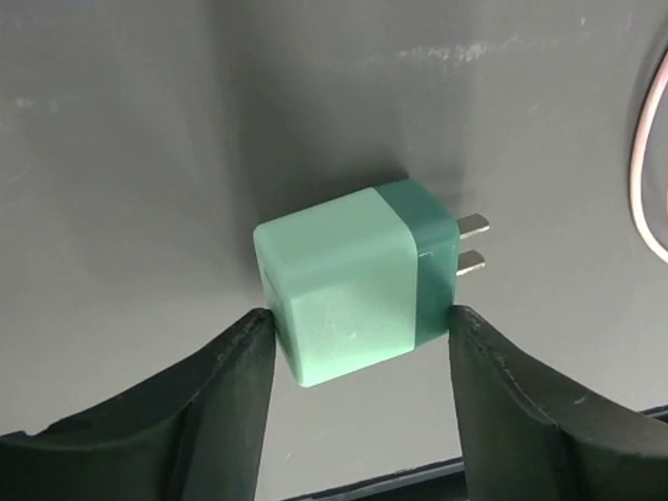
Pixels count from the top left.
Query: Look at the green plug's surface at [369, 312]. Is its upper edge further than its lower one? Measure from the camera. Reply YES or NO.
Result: NO
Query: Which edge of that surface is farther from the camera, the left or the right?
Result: The right edge.
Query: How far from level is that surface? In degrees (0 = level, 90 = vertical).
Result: 7 degrees.
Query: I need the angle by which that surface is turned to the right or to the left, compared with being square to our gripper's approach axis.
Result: To the right by 21 degrees.
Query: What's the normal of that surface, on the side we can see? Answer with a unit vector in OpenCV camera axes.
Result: [0.30, 0.57, -0.76]
